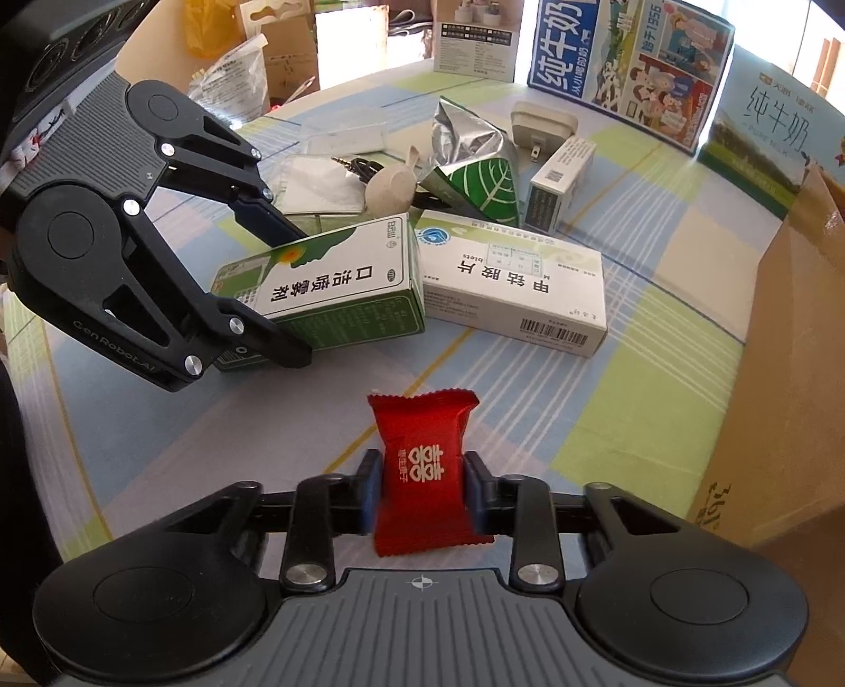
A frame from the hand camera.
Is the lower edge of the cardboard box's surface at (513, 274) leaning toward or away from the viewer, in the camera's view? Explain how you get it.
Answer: Normal (right, down, forward): x=0.04, y=-0.62, z=-0.79
Result: toward
